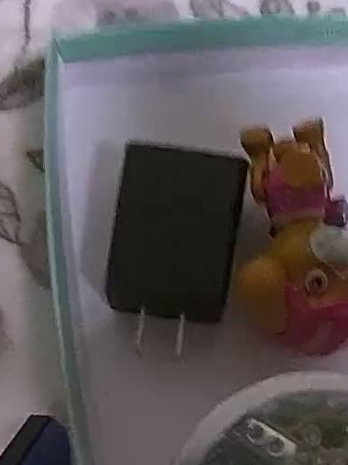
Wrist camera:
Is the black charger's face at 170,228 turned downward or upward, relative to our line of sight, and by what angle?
up by 20 degrees
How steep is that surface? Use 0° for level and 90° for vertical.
6 degrees
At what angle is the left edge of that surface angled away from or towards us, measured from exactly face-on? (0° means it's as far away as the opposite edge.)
away by 1 degree
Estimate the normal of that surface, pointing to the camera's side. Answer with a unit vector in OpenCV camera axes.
[-0.01, -0.34, -0.94]
